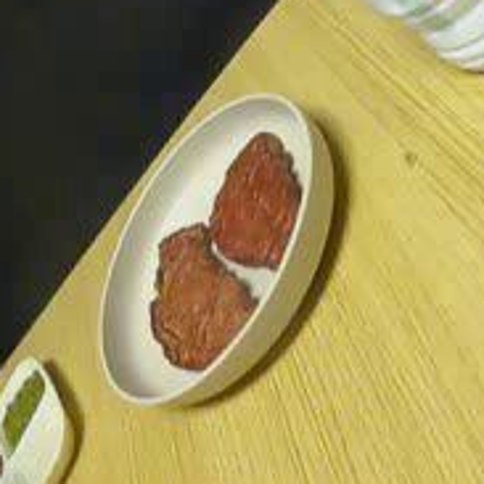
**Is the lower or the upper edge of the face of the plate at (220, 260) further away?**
Upper

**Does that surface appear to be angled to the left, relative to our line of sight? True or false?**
True

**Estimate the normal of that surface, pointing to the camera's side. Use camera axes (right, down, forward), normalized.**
[-0.78, -0.35, -0.51]

